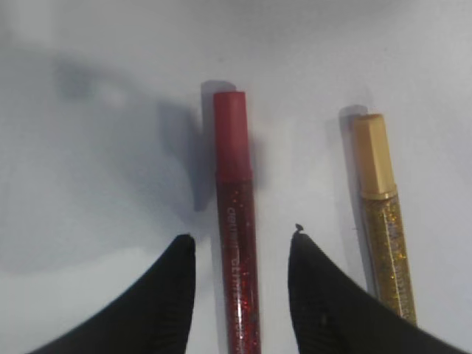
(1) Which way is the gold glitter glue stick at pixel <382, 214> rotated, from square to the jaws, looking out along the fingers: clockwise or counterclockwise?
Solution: Counterclockwise
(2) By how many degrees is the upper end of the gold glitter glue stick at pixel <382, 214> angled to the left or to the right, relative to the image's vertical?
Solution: 8 degrees to the left
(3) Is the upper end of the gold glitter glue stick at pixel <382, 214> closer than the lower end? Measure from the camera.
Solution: Yes
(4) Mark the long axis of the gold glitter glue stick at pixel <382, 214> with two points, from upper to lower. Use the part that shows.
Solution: <368, 115> and <398, 323>
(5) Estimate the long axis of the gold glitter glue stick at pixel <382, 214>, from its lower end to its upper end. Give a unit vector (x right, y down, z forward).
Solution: [-0.23, -0.93, -0.28]
